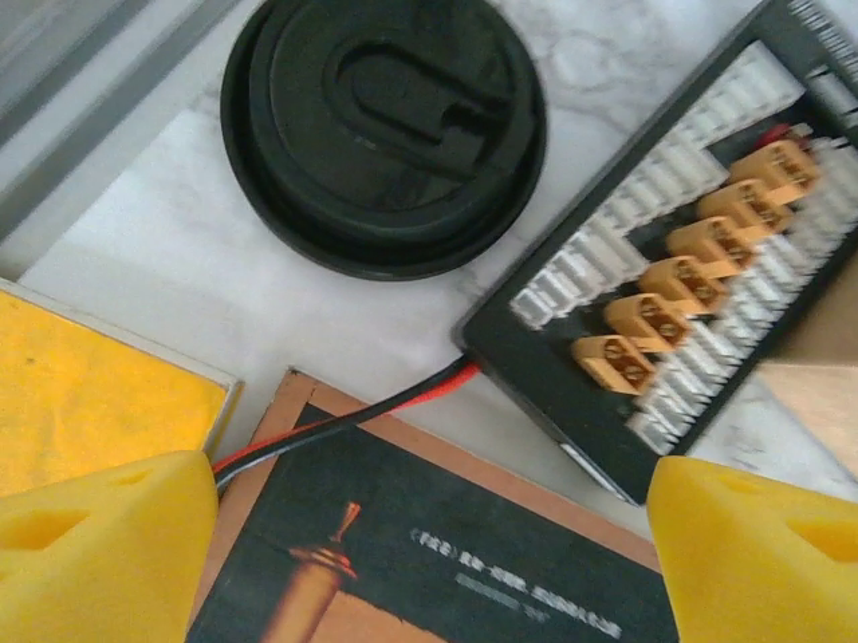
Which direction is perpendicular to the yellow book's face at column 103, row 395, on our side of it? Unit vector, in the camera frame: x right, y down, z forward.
(0.07, -0.04, -1.00)
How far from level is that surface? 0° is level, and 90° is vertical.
2 deg
